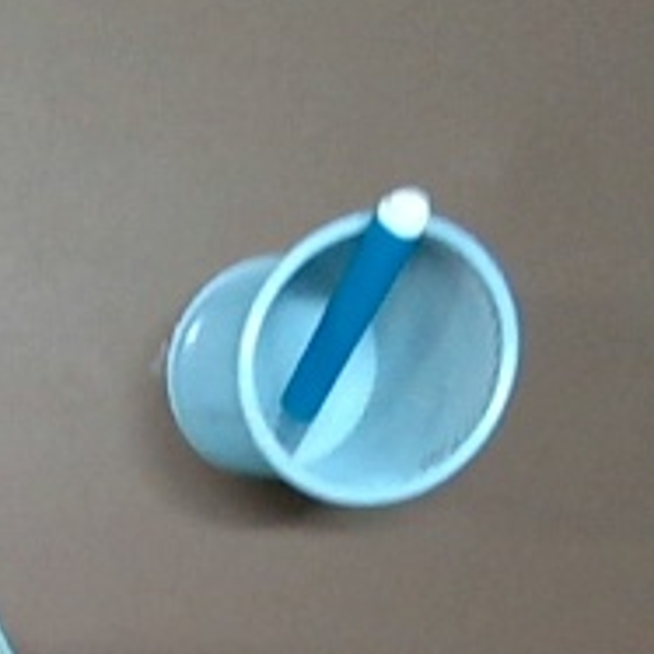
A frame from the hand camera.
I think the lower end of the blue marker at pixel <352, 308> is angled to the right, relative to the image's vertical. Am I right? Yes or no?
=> no
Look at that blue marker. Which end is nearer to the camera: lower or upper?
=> upper
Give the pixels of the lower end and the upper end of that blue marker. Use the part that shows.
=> <291, 419> and <417, 188>
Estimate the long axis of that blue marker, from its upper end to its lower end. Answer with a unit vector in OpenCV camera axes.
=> [-0.30, 0.61, 0.74]
